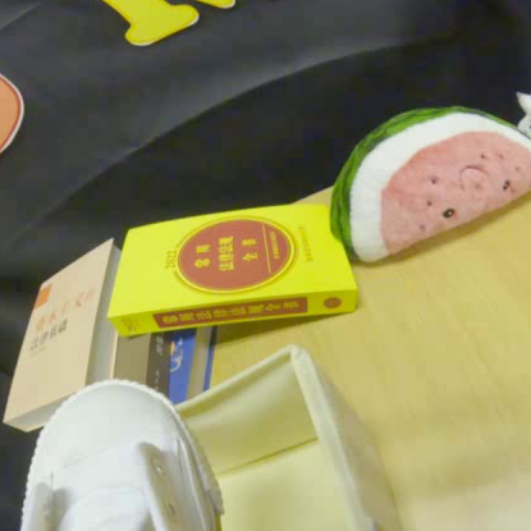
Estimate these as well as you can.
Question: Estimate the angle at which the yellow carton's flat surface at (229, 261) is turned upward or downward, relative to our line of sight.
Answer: 47 deg up

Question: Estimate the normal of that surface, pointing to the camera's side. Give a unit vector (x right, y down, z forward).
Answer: (-0.07, -0.72, -0.69)

